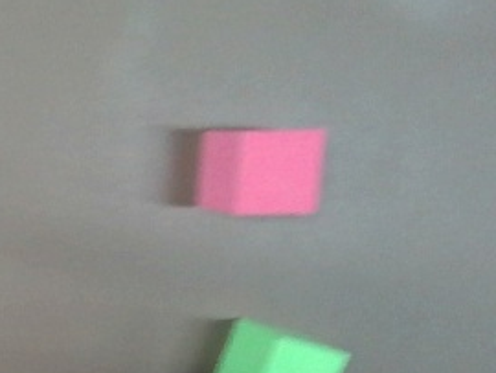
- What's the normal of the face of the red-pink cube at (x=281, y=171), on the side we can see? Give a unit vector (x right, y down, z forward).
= (0.47, 0.07, -0.88)
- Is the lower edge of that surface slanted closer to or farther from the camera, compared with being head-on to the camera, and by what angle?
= 3° farther
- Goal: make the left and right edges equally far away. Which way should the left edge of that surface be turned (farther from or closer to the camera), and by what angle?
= turn it 30° farther from the camera
